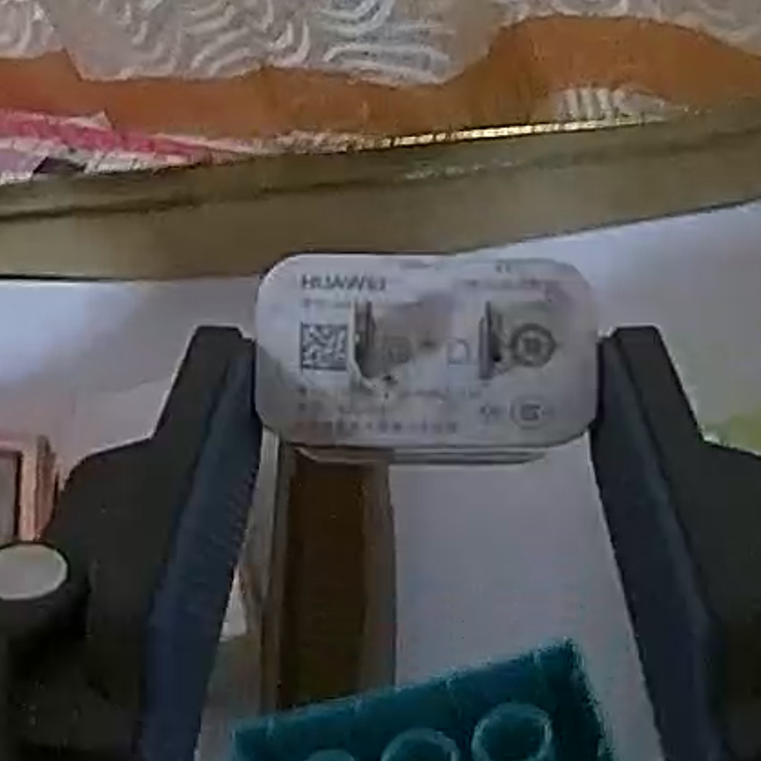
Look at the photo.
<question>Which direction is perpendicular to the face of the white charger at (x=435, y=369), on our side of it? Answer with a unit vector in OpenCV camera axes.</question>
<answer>(-0.18, -0.14, -0.97)</answer>
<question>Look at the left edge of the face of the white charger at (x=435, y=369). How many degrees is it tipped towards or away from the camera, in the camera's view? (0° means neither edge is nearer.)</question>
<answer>8 degrees away from the camera</answer>
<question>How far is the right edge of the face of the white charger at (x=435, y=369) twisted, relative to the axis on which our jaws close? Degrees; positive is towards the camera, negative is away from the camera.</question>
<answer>9</answer>
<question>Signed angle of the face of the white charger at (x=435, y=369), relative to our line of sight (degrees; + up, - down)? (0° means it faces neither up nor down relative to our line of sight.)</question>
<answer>9</answer>
